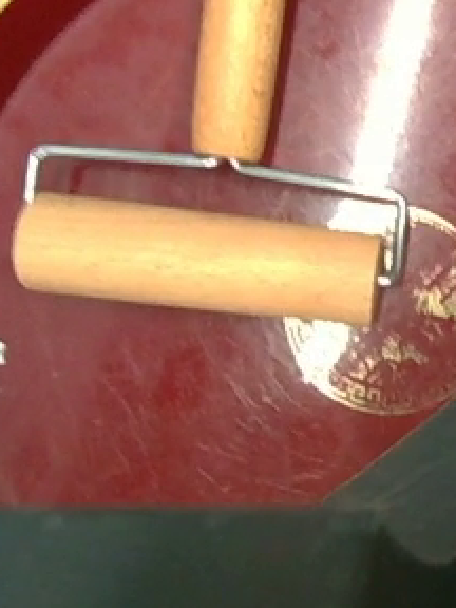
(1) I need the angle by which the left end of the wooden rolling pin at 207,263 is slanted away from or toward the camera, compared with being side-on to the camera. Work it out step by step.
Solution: Ends: left 14,235; right 378,287
Axis, right to left (right, down, forward): (-0.97, -0.15, 0.19)
Result: away from the camera by 13 degrees
